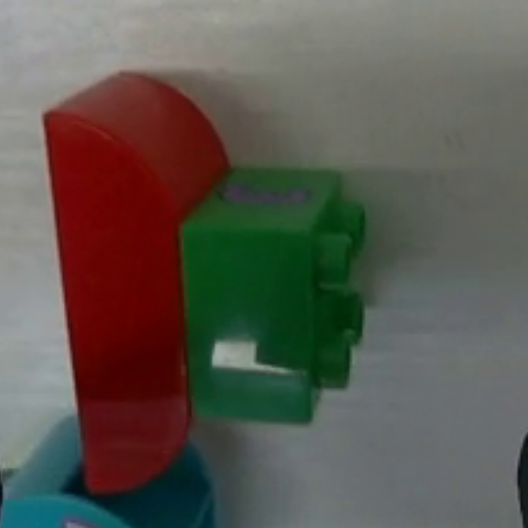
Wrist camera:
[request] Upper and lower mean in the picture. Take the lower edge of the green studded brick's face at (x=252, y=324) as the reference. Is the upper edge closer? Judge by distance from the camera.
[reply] yes
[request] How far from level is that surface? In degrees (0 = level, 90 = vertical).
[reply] 2°
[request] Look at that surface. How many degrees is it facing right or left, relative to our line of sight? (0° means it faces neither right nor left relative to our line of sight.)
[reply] left by 15°
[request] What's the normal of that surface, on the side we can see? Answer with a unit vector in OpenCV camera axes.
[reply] [-0.23, 0.33, -0.91]
